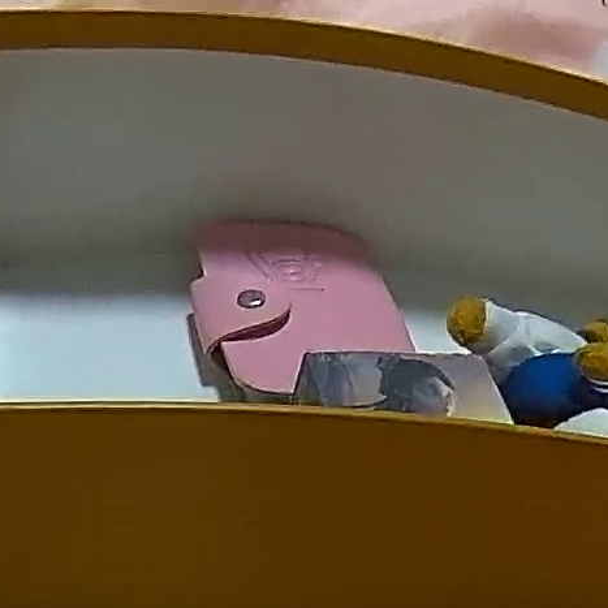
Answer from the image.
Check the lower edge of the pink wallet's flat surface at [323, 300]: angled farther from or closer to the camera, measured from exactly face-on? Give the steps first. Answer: Normal (right, down, forward): [0.19, -0.79, -0.59]
Result: Closer.
